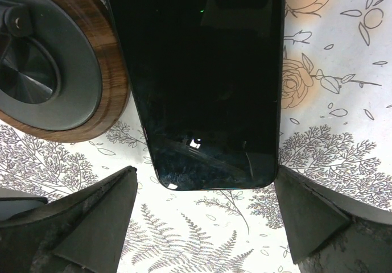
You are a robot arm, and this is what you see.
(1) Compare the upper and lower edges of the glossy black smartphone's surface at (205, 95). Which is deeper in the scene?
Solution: The lower edge.
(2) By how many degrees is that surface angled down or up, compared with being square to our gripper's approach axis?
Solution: Up by 19°.
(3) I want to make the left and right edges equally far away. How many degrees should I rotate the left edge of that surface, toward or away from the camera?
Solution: Turn it toward the camera by 5°.
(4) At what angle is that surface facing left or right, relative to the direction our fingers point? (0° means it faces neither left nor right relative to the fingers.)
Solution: Left by 4°.
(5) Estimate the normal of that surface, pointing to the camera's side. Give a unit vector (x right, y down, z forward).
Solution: [-0.11, 0.51, -0.85]
